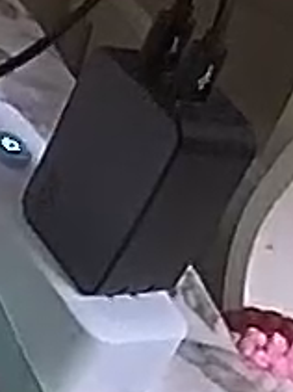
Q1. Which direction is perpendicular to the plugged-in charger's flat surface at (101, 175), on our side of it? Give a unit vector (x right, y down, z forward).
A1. x=-0.65, y=0.05, z=-0.75

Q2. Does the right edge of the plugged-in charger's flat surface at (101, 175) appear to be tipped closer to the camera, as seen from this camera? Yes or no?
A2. yes

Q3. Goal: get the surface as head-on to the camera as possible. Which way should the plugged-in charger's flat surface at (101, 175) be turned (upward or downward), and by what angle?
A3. turn it 4 deg up

